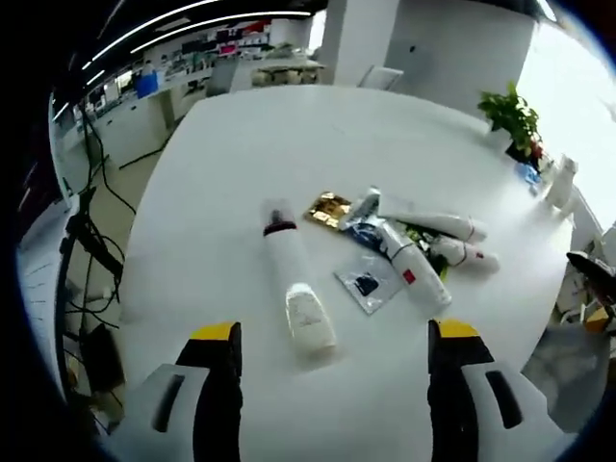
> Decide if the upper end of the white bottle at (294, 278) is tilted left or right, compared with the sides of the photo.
left
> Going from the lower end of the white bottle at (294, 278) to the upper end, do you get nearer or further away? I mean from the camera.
further away
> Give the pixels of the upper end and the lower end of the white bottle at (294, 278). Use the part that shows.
(272, 200) and (320, 355)
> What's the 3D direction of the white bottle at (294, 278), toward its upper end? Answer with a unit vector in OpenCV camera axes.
x=-0.29, y=-0.77, z=0.57
